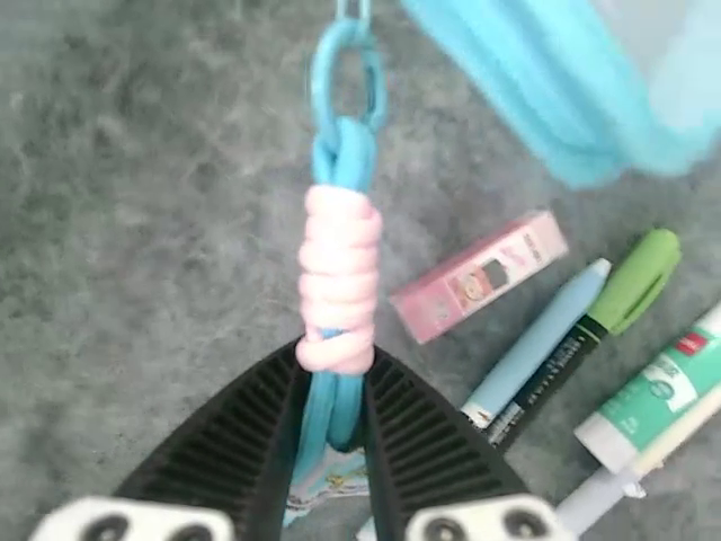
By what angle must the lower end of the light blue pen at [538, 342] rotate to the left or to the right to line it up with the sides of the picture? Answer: Turn it 39° right.
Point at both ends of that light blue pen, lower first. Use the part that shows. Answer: [472, 421] and [606, 259]
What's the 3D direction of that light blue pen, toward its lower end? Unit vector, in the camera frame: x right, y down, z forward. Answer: x=-0.62, y=0.78, z=0.04
